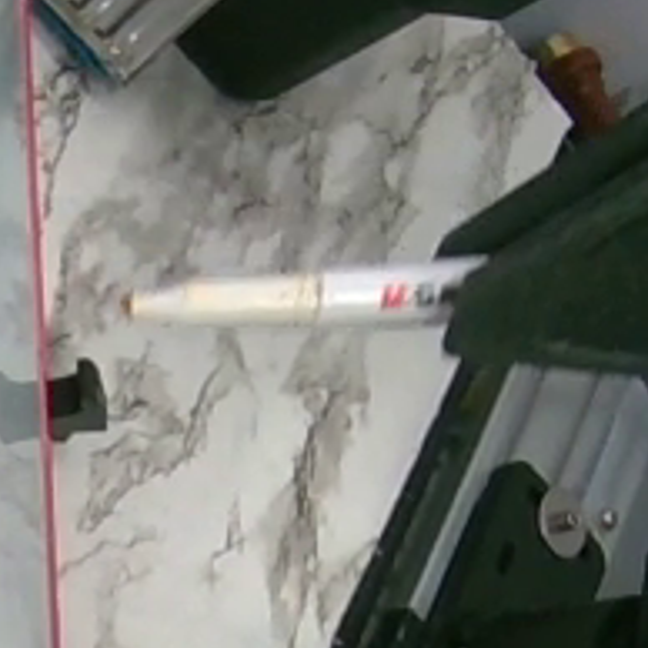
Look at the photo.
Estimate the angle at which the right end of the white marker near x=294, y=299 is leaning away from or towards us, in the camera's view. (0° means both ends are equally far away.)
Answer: 8° away
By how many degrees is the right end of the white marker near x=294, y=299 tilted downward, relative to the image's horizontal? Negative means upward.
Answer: -2
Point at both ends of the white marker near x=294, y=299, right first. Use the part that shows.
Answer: x=479, y=292 and x=125, y=306
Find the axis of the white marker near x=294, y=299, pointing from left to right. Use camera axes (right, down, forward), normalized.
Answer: [0.99, 0.03, 0.16]
